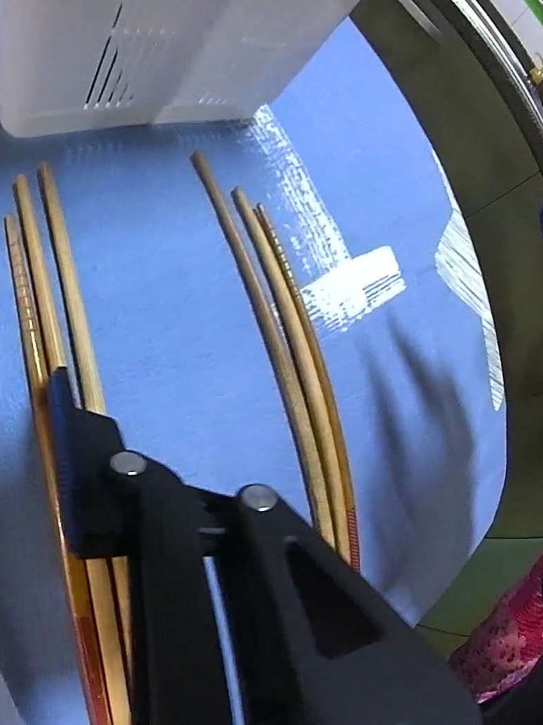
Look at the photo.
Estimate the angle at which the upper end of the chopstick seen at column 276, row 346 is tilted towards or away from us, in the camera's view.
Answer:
towards by 7°
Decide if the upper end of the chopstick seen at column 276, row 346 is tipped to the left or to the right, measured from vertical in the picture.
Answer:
left
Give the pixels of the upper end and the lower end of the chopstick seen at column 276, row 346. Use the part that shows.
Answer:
column 191, row 154 and column 326, row 547
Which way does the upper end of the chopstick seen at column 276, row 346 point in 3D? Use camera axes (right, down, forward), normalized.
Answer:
[-0.35, -0.93, -0.13]
